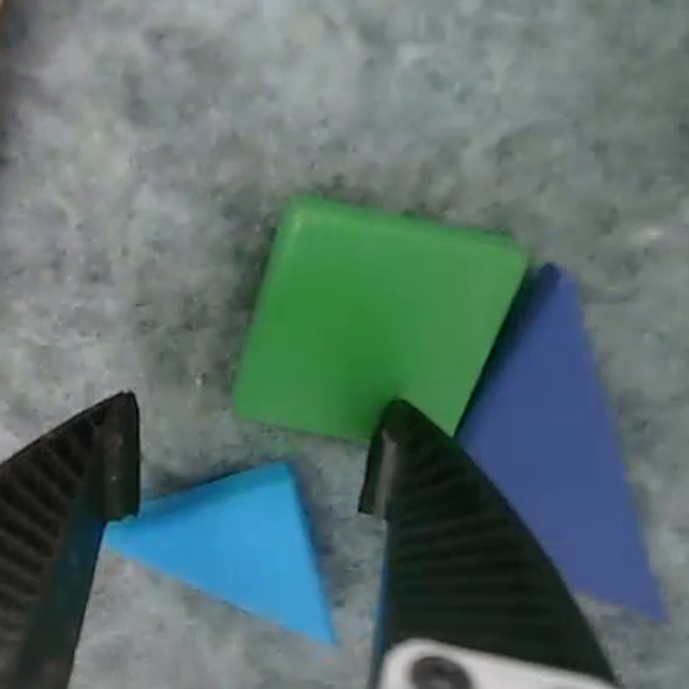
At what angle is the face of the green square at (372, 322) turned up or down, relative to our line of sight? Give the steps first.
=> Normal (right, down, forward): (0.17, 0.49, -0.86)
Result: 28 degrees down
